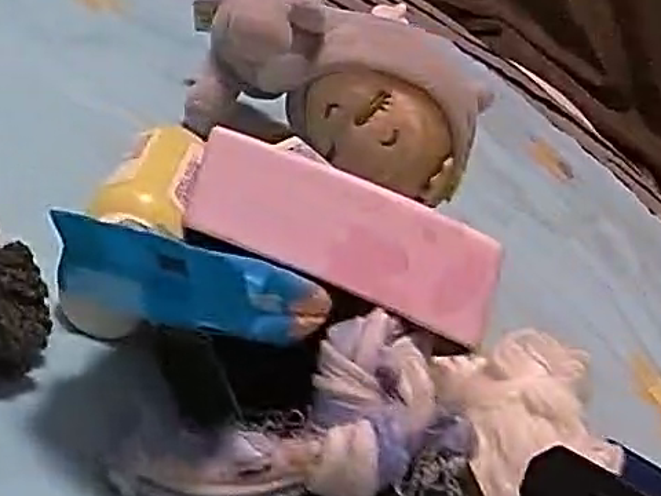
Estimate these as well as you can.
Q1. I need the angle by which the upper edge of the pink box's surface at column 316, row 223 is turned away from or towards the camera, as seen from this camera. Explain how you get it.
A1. Normal (right, down, forward): (0.11, -0.25, -0.96)
Result: 16° away.

